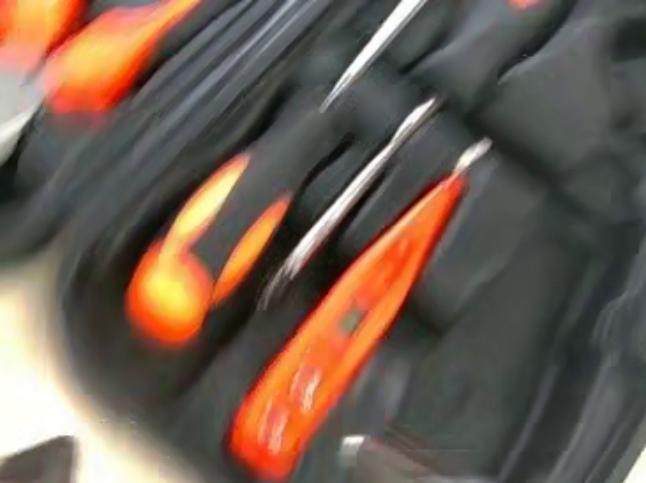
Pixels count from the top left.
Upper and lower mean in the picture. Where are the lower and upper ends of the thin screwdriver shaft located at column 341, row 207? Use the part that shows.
column 258, row 304 and column 435, row 97

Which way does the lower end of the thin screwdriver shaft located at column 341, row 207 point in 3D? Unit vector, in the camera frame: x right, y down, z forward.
x=-0.52, y=0.62, z=-0.59

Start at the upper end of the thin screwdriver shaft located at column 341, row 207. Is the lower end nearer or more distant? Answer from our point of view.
nearer

